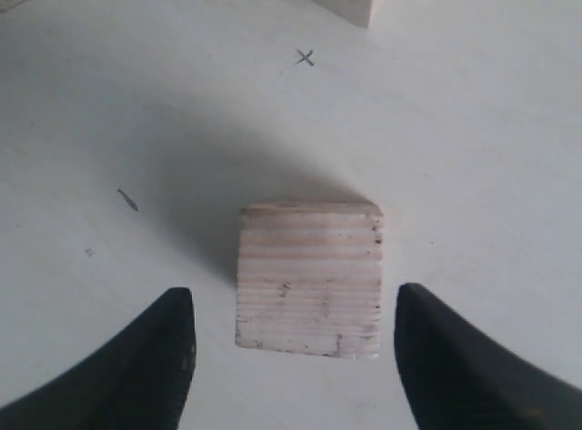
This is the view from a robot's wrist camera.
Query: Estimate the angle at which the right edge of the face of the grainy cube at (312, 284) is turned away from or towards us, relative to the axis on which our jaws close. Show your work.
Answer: Normal (right, down, forward): (-0.15, 0.07, -0.99)
Line between the fingertips: (1.00, 0.02, 0.02)
Result: Towards by 10°.
